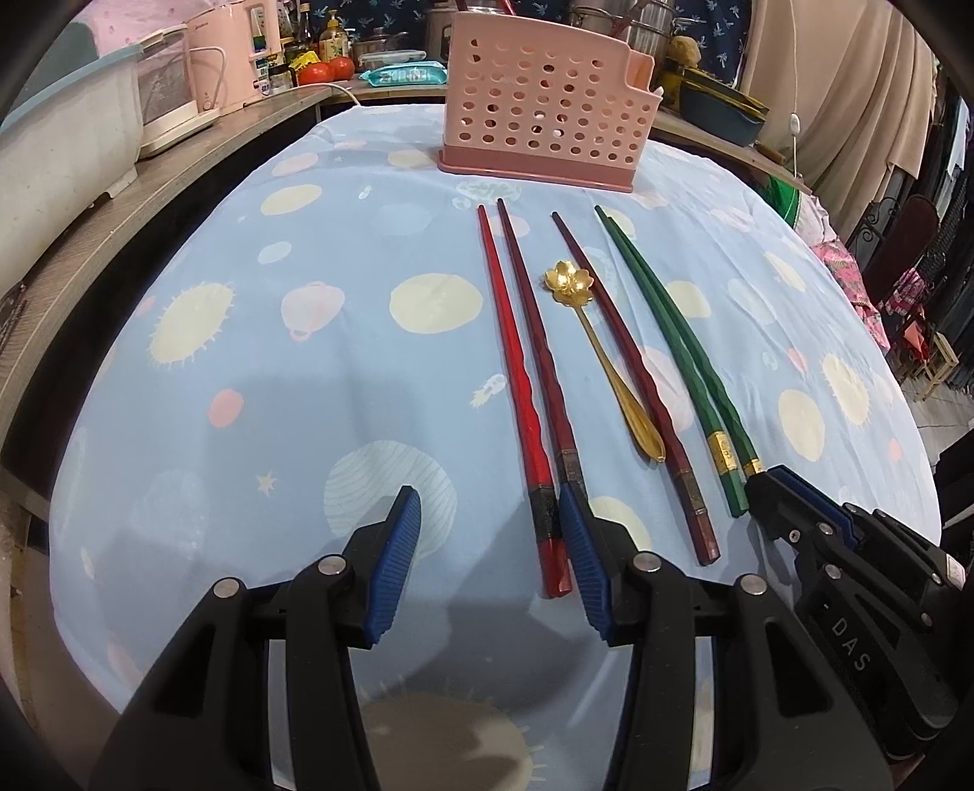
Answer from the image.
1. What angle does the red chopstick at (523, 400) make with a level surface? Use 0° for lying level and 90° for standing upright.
1 degree
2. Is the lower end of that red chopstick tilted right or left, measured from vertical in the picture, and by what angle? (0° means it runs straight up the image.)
11 degrees right
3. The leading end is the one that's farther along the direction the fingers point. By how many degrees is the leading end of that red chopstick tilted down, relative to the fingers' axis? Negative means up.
-41
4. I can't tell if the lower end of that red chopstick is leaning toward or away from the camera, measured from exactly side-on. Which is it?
Toward the camera
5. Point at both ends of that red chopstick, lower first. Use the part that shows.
(559, 596) and (480, 205)
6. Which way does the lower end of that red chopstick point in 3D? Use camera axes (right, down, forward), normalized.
x=0.12, y=0.82, z=-0.55
